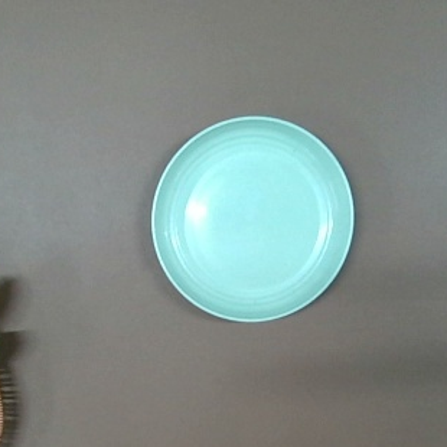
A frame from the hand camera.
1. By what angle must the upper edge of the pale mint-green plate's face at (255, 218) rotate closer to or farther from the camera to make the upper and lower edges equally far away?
Turn it closer to the camera by 2 degrees.
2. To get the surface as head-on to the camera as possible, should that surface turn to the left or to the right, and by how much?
Turn it to the left by 3 degrees.
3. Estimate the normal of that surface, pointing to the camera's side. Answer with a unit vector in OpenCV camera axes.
[-0.01, -0.02, -1.00]
